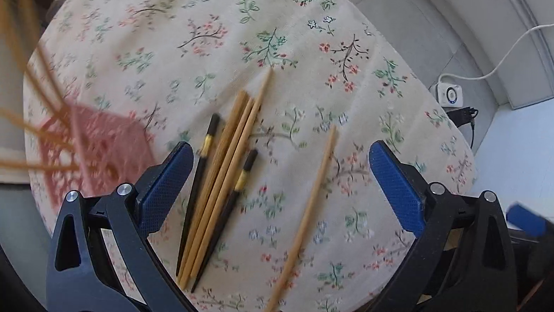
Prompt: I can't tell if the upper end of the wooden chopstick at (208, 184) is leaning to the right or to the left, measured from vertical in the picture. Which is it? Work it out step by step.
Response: Ends: upper (245, 90); lower (178, 277)
Result: Right.

